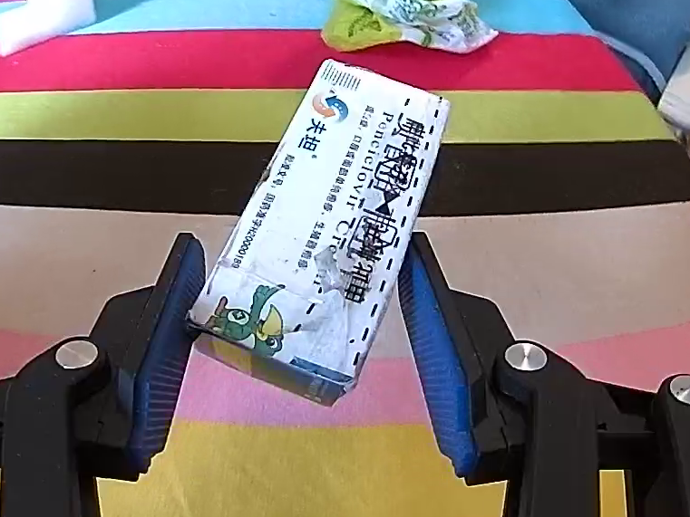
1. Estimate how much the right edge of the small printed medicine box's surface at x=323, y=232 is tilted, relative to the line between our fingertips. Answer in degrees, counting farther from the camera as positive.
2
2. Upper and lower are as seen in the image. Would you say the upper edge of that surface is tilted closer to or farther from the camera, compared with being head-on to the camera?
farther
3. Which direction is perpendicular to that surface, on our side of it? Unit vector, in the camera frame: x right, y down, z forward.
(0.10, -0.35, -0.93)
